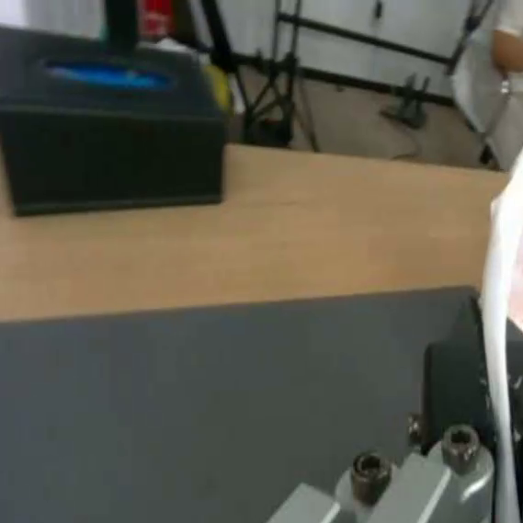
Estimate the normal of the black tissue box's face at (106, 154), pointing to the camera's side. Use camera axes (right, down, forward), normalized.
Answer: x=0.34, y=0.61, z=-0.72
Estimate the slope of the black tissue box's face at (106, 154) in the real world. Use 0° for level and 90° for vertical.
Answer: 90 degrees
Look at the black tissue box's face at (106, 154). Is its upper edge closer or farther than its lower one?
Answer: closer
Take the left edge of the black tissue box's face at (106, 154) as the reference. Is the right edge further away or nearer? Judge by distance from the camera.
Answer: further away
